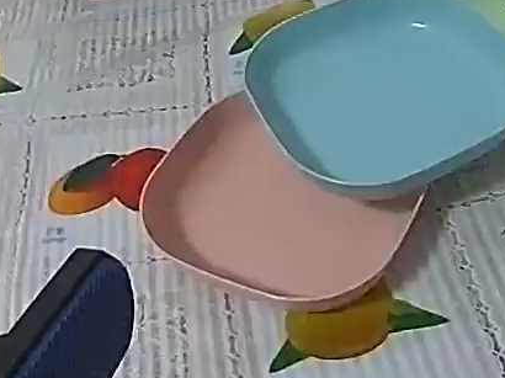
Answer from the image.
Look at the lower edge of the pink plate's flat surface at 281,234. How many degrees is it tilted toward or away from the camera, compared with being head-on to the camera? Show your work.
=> Normal (right, down, forward): [-0.23, -0.60, -0.76]
Result: toward by 34 degrees
